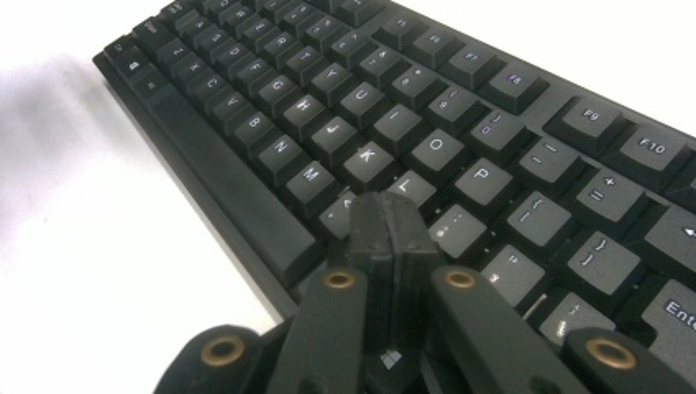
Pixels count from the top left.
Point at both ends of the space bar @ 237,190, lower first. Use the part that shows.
306,270 and 161,99
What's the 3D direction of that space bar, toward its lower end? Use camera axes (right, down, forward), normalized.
[0.64, 0.58, -0.49]
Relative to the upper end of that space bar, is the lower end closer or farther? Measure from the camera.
Closer
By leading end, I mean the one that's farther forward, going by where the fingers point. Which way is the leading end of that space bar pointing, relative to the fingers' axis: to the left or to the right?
Left
